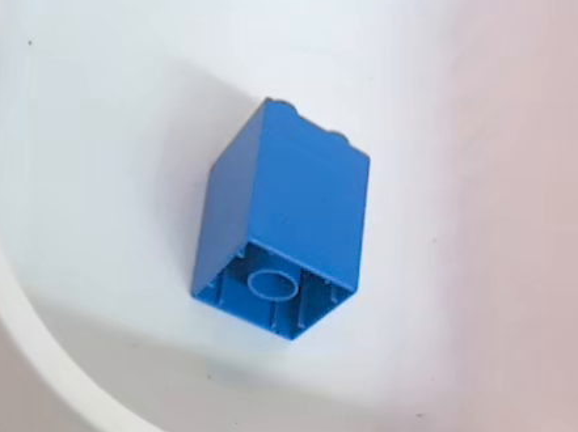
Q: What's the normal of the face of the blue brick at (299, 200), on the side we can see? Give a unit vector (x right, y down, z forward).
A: x=0.50, y=-0.46, z=-0.73
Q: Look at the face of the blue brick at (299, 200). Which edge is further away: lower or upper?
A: Upper
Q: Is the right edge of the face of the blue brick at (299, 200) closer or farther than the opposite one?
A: Farther
